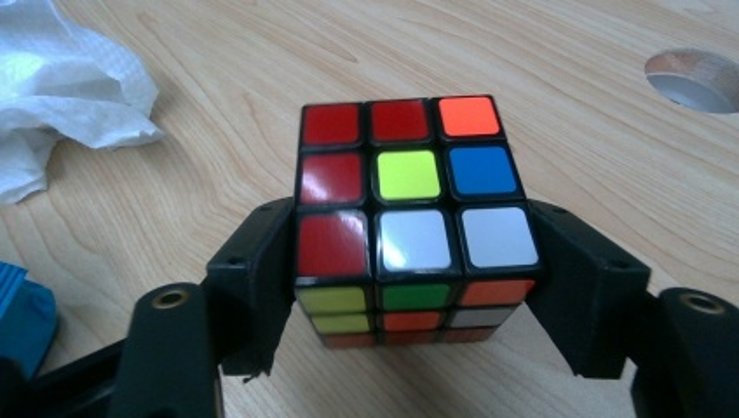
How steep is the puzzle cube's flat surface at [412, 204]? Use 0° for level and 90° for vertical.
0 degrees.

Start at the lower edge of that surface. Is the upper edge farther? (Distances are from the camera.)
Yes.

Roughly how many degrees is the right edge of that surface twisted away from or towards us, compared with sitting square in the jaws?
Towards by 3 degrees.

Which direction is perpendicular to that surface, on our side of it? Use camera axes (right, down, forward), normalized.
x=-0.03, y=-0.54, z=-0.84

